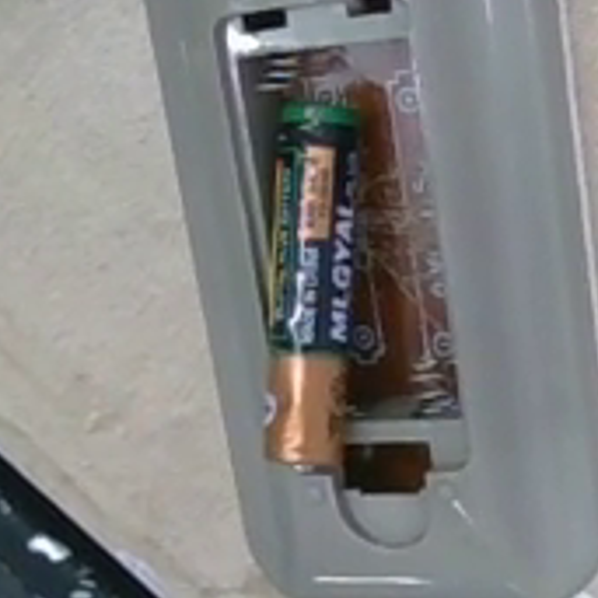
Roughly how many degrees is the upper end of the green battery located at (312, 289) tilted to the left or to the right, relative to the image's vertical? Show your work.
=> Ends: upper (317, 105); lower (307, 470)
Result: to the right by 2°
